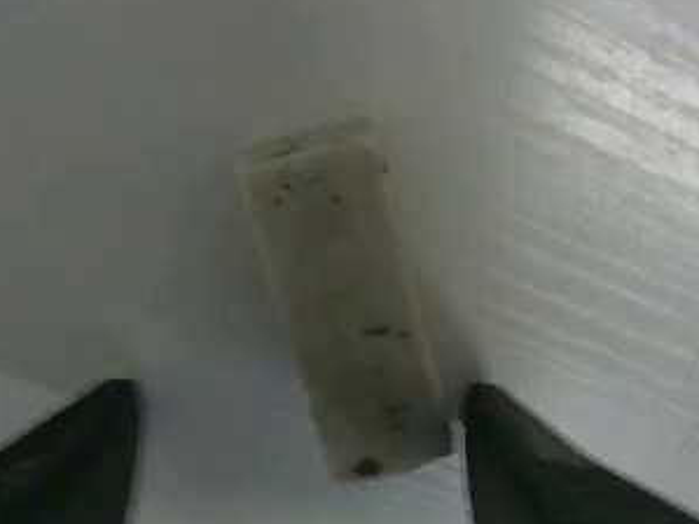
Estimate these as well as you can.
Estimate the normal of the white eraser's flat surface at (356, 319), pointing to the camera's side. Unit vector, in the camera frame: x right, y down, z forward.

(-0.02, 0.36, -0.93)

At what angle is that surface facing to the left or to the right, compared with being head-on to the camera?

1° to the left

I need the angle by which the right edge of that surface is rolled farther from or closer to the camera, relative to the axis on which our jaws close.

2° closer to the camera

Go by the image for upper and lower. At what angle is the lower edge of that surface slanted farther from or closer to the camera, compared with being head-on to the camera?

25° farther from the camera

